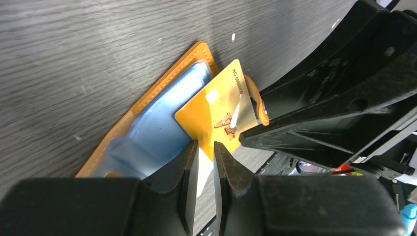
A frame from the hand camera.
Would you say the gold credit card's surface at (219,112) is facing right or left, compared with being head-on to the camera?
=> Right.
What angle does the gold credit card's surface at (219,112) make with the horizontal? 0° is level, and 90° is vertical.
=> 6 degrees.
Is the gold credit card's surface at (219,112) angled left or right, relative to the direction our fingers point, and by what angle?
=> Right by 42 degrees.
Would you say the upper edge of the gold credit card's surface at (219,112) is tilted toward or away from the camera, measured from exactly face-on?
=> Toward the camera.
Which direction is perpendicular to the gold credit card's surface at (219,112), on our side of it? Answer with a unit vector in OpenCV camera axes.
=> (0.65, 0.37, -0.67)
